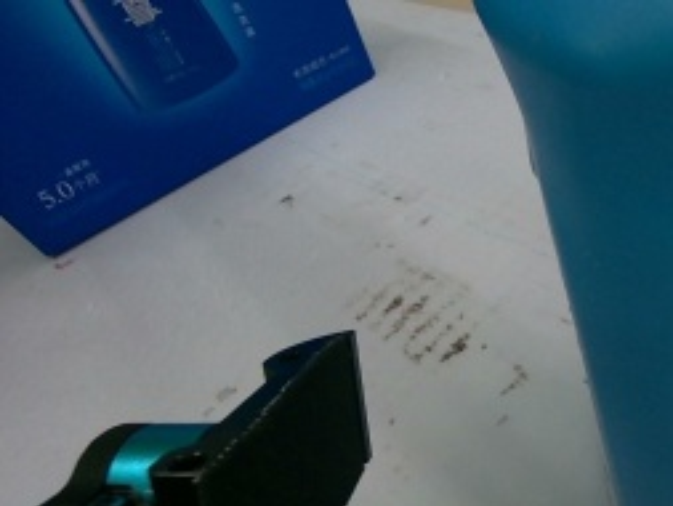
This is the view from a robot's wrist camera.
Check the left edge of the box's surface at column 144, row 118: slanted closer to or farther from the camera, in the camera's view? Closer.
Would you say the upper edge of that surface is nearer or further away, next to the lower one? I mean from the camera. Nearer.
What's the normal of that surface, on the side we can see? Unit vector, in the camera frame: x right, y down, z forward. [0.48, 0.33, -0.81]
